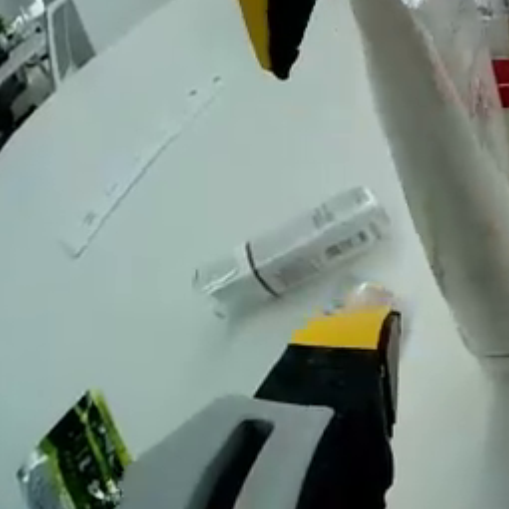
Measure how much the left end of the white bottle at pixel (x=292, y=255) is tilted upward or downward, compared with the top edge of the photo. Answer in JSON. {"direction": "down", "degrees": 27}
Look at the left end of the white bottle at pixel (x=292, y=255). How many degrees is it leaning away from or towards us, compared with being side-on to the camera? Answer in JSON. {"direction": "away", "degrees": 12}
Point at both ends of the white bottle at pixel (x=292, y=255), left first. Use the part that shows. (x=201, y=299) and (x=383, y=208)
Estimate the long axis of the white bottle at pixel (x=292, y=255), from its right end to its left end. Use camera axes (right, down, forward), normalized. [-0.85, 0.44, 0.28]
